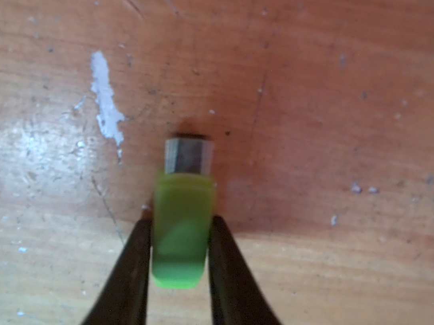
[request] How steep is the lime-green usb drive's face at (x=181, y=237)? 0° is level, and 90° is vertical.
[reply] 9°
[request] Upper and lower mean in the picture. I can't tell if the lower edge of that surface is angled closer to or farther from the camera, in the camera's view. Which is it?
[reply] Farther from the camera
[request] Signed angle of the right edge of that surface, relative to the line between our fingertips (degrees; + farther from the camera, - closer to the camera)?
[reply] 2
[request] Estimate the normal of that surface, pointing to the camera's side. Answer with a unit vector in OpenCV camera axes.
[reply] [0.16, 0.41, -0.90]
